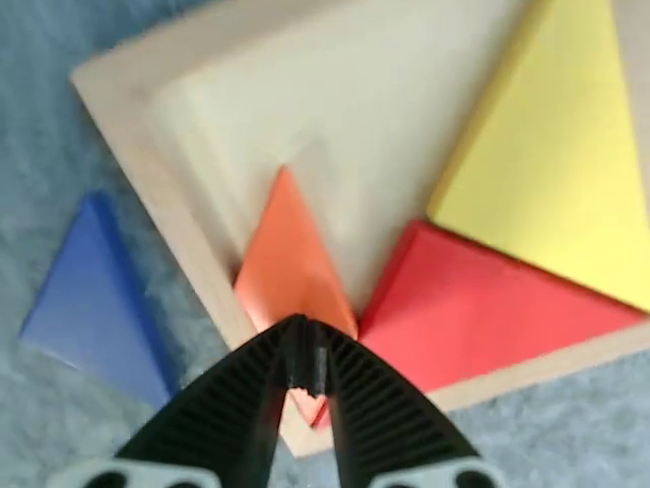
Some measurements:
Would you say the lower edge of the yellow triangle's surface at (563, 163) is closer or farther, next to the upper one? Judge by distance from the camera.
farther
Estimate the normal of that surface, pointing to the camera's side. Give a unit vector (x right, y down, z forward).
(0.00, 0.35, -0.94)
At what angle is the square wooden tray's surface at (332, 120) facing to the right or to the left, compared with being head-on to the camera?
0°
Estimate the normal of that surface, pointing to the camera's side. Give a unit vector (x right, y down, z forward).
(-0.01, 0.37, -0.93)
